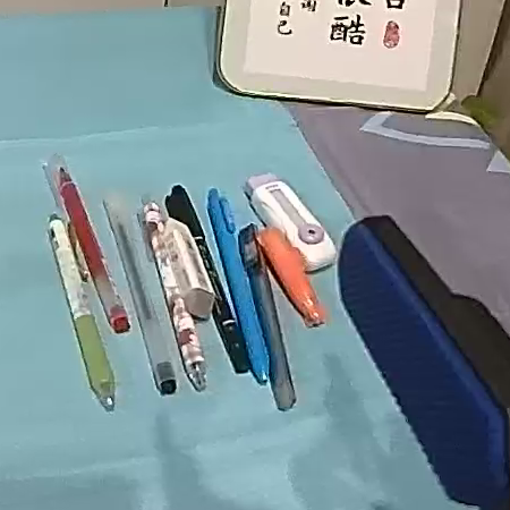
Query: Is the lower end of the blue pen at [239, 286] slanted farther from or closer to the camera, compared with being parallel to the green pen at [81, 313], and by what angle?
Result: 7 degrees closer to the camera
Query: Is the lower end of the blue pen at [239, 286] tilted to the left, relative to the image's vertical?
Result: no
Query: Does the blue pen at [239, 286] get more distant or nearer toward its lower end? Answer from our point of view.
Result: nearer
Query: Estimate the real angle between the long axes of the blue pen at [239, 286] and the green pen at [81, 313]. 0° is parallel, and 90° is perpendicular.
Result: 11 degrees
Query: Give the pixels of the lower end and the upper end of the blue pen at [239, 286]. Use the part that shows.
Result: [265, 382] and [212, 189]
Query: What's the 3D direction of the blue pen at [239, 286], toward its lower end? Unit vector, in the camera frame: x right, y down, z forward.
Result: (0.24, 0.72, -0.65)
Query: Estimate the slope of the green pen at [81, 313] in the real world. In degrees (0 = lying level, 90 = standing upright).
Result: 2 degrees
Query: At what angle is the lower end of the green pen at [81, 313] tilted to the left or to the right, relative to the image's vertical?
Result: 16 degrees to the right
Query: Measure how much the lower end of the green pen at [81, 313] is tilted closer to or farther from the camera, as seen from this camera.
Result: 36 degrees closer to the camera
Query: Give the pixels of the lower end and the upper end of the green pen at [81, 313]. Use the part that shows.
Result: [109, 410] and [53, 215]
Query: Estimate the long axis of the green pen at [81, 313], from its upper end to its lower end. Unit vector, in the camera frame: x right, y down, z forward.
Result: (0.40, 0.73, -0.56)
